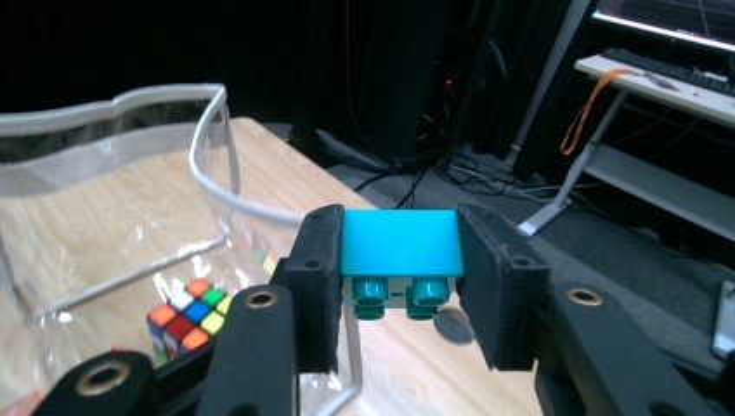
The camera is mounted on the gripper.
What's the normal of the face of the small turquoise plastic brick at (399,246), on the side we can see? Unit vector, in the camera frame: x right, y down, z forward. x=0.04, y=-0.45, z=-0.89
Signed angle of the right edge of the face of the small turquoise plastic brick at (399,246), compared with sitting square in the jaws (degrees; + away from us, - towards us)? 2
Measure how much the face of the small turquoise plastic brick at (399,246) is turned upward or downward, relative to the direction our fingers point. Up by 45°
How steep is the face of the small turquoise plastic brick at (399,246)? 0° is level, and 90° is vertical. 27°
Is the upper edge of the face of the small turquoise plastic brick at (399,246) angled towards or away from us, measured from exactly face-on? Away
